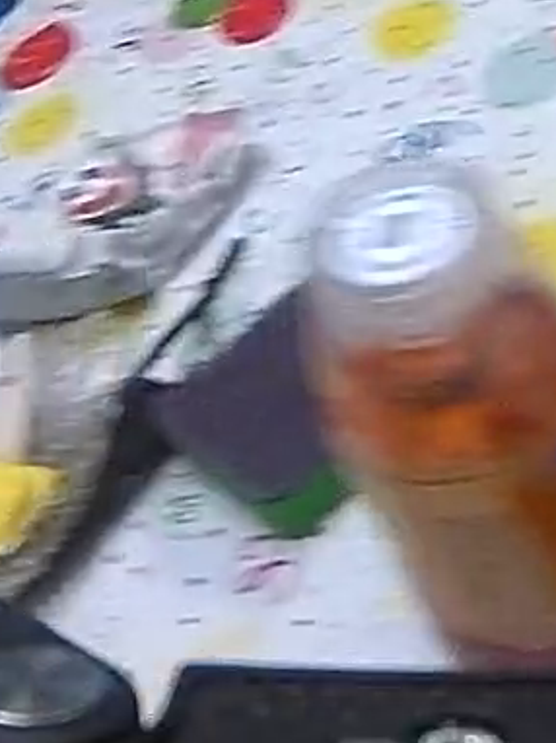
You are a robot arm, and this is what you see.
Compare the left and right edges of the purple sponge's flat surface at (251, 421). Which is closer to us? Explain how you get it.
Normal (right, down, forward): [-0.33, -0.61, -0.72]
Result: Right.

